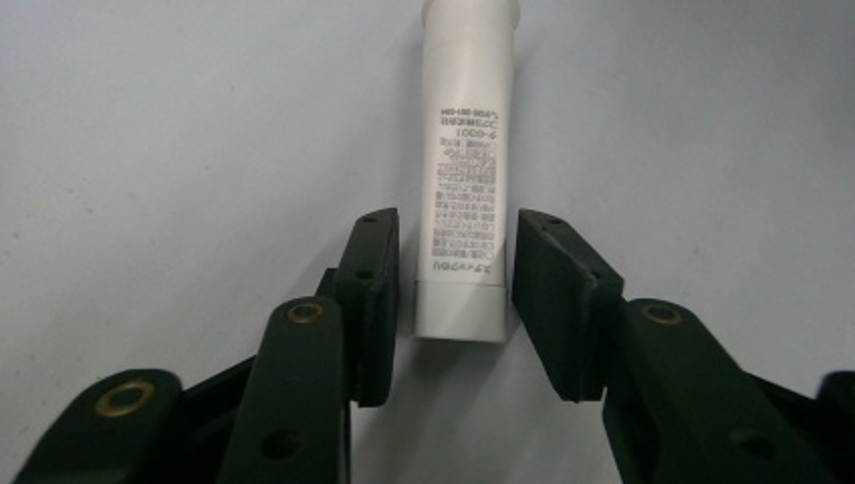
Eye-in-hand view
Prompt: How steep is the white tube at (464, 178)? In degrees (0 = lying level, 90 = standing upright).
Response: 2 deg.

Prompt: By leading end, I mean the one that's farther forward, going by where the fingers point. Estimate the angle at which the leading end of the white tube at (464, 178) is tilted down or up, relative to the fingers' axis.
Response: 58 deg up.

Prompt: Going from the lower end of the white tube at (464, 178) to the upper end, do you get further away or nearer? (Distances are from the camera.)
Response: Further away.

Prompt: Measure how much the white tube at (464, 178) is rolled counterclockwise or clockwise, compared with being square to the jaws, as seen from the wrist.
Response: 6 deg clockwise.

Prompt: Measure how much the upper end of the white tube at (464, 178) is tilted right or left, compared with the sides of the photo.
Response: 4 deg right.

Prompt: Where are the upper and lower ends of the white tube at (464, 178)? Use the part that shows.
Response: (476, 0) and (453, 339)

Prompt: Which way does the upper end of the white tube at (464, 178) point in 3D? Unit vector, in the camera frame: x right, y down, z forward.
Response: [0.08, -0.97, 0.25]

